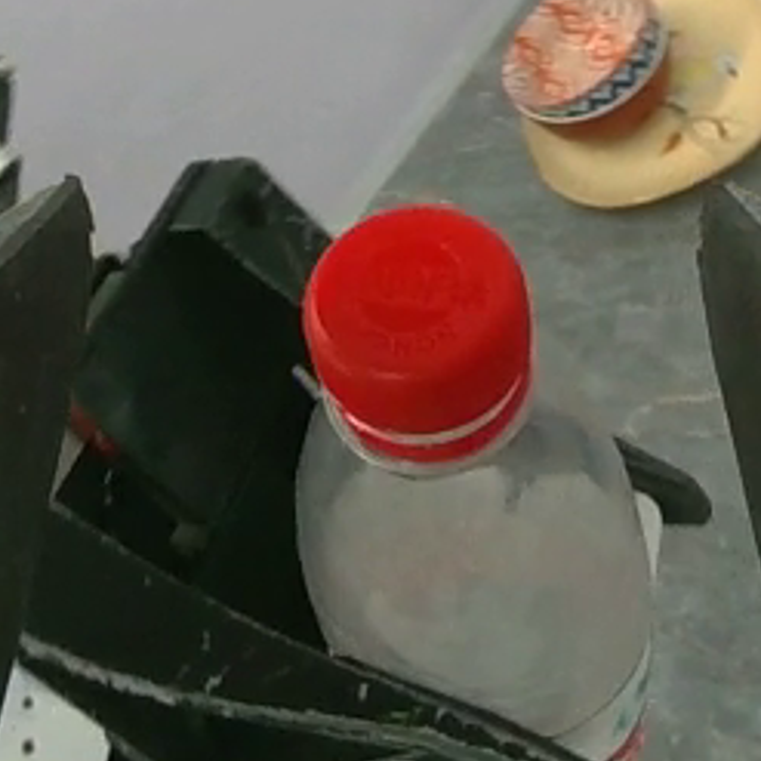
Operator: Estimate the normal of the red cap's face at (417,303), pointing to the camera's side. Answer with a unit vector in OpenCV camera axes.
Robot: x=-0.08, y=-0.50, z=-0.86
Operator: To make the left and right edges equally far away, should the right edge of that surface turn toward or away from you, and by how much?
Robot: turn it 4° away from me
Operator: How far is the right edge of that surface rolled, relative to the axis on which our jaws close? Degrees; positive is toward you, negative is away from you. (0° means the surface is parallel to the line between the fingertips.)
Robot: 3
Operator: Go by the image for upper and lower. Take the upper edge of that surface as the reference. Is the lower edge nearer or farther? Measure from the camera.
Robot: nearer
